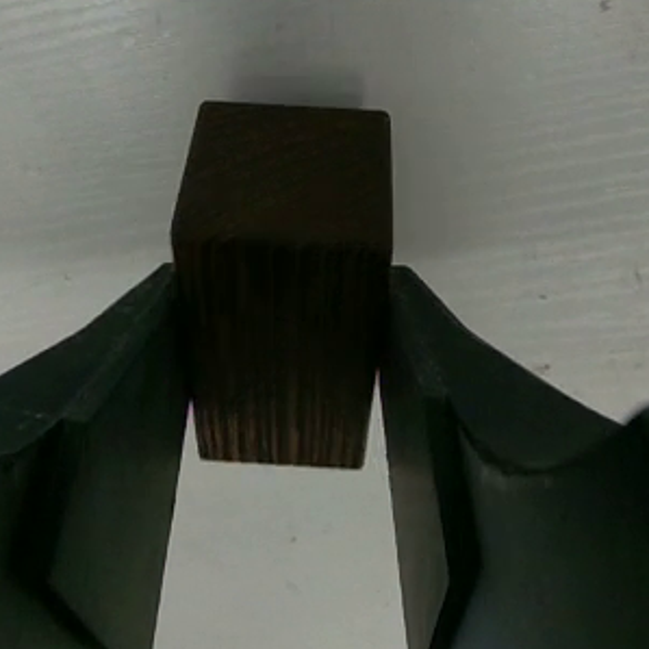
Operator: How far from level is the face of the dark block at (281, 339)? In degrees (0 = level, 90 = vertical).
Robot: 6 degrees
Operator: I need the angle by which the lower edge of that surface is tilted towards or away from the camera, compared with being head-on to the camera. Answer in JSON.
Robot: {"direction": "away", "degrees": 51}
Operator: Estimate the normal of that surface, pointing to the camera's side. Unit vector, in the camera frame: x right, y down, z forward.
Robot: x=-0.06, y=0.76, z=-0.64
